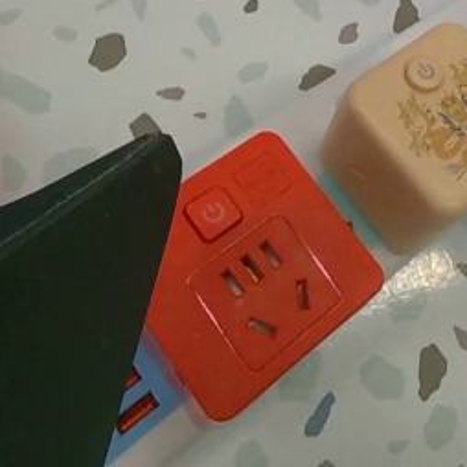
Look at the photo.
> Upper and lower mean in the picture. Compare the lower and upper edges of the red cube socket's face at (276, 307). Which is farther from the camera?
The upper edge.
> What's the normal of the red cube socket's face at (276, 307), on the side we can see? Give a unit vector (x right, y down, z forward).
[0.08, -0.23, -0.97]
